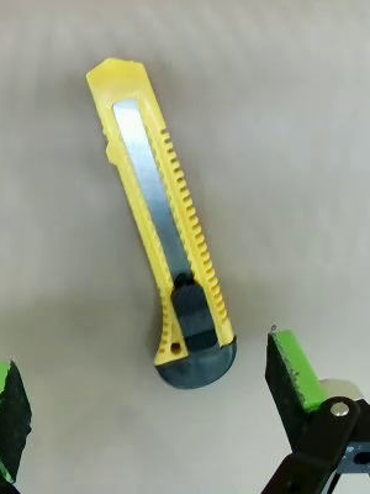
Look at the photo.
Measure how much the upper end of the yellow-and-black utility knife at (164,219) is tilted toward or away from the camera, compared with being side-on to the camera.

15 deg toward.

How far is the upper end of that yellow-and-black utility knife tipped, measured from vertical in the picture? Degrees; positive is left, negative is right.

18

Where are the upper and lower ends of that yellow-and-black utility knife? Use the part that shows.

(111,58) and (214,382)

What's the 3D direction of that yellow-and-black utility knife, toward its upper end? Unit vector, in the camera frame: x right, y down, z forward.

[-0.28, -0.91, -0.30]

